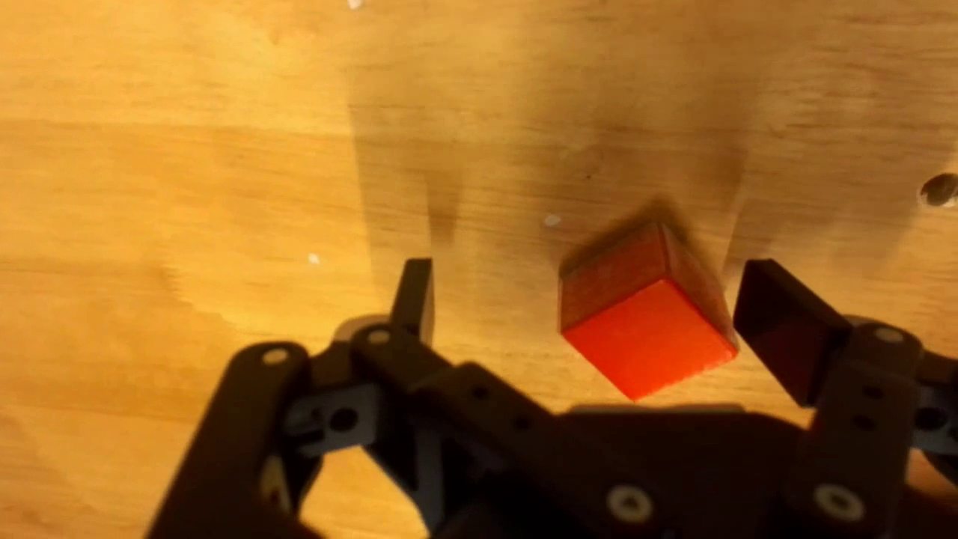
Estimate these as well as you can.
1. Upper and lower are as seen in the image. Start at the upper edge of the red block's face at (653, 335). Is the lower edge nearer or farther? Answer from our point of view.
Farther
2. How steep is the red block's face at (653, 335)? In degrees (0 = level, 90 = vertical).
2 deg
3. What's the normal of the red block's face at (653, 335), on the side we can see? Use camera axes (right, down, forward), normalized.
[-0.19, 0.51, -0.84]
